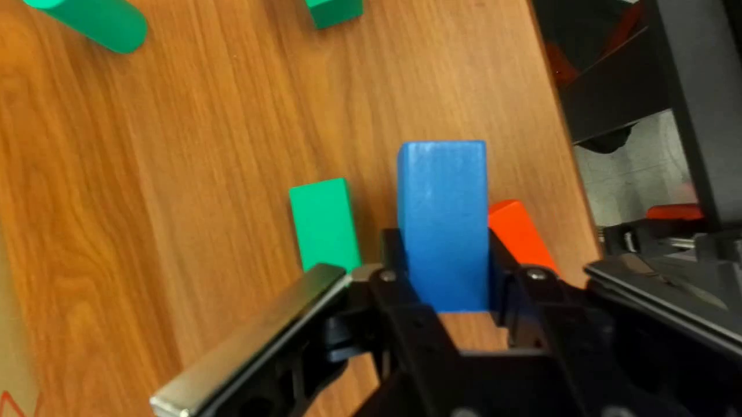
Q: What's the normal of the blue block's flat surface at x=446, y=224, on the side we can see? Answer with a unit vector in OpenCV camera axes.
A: [-0.01, -0.05, -1.00]
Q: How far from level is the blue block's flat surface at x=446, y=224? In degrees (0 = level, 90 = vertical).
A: 4 deg
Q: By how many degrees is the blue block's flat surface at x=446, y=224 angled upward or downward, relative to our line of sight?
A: 1 deg up
